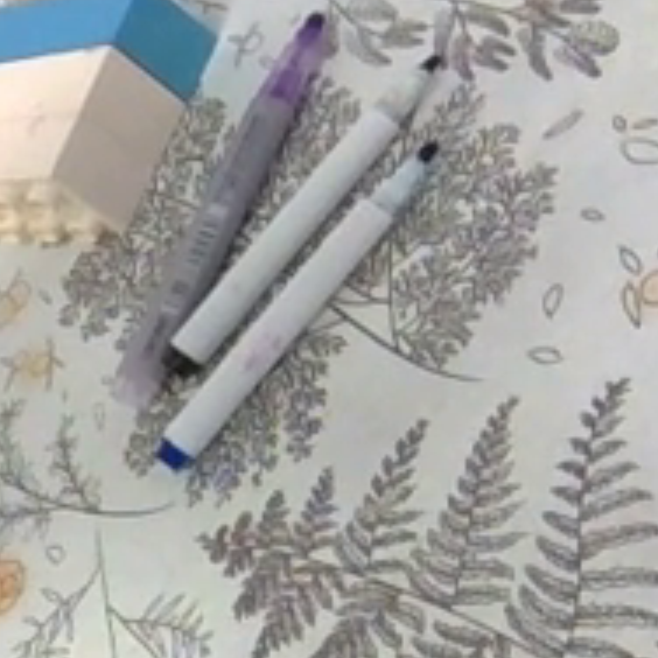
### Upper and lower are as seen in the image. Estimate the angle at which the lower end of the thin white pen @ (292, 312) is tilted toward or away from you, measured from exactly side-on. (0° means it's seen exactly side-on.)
toward by 4°

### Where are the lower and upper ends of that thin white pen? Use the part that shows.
(161, 462) and (436, 145)

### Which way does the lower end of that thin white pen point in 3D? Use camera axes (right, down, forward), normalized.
[-0.62, 0.78, -0.06]

